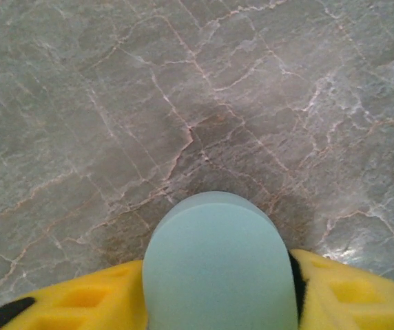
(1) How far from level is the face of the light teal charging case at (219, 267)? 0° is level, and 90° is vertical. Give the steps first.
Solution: Normal (right, down, forward): (-0.04, -0.01, -1.00)
Up: (-0.04, 0.10, -0.99)
Result: 7 degrees.
